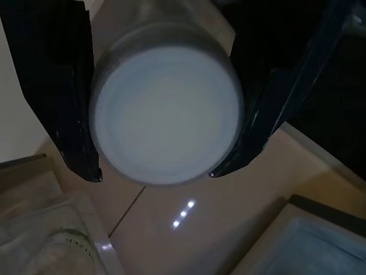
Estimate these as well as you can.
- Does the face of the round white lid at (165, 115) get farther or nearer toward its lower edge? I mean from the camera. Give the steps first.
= Normal (right, down, forward): [0.13, 0.46, -0.88]
Result: Farther.
